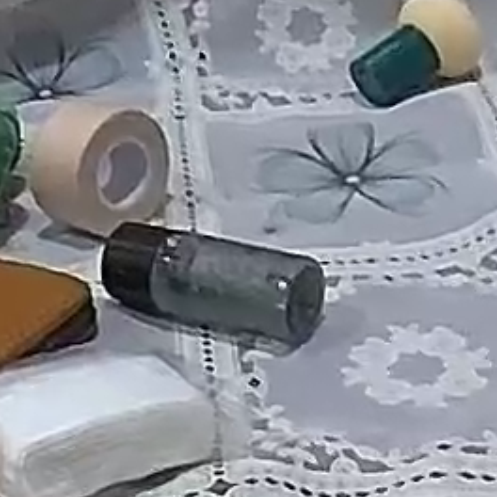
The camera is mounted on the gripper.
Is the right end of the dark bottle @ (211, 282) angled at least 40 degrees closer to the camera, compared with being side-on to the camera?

No

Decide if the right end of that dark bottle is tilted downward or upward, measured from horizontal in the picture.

Down

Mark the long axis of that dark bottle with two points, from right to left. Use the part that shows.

(322, 311) and (100, 256)

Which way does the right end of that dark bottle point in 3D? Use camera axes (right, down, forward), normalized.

[0.89, 0.20, -0.42]

